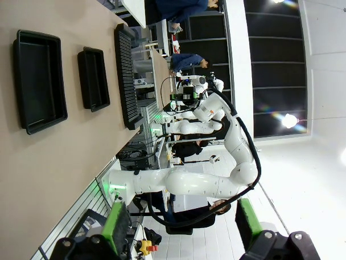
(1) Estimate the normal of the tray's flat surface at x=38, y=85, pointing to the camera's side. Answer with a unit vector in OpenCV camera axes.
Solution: (0.99, -0.07, -0.11)
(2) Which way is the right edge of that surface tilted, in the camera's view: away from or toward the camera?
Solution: Away.
